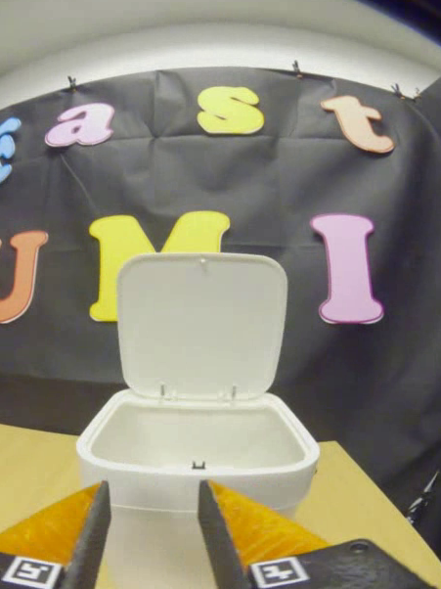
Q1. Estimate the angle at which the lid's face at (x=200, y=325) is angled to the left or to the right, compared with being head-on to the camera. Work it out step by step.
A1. Normal (right, down, forward): [0.08, 0.08, -0.99]
Result: right by 1 degree

